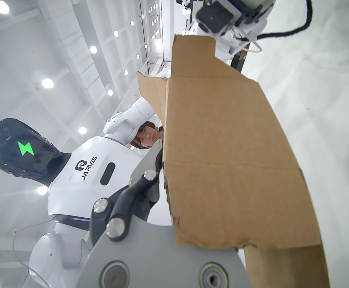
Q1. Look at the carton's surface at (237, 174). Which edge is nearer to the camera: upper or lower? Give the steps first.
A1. Normal (right, down, forward): [0.03, -0.52, -0.85]
Result: the lower edge

